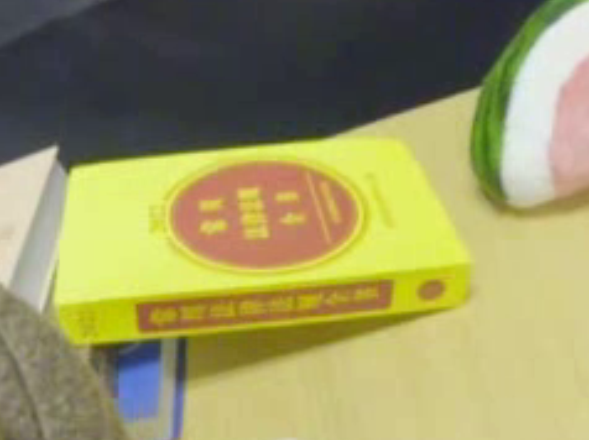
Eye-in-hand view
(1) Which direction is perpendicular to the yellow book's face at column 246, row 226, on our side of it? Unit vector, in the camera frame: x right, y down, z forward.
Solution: (0.03, -0.78, -0.63)
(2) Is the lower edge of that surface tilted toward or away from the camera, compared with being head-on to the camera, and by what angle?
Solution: 51° toward
